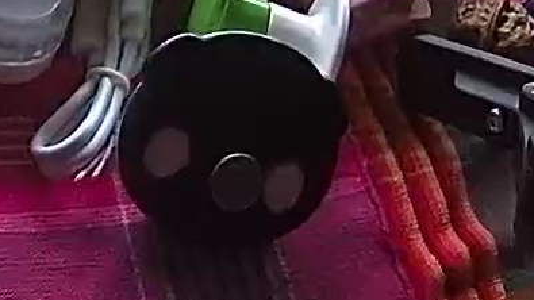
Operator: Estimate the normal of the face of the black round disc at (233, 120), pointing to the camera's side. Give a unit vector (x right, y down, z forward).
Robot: [0.32, 0.28, -0.90]
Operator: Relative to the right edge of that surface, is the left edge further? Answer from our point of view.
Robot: no
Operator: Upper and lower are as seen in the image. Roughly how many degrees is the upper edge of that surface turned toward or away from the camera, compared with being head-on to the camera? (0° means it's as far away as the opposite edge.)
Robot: 15 degrees toward the camera
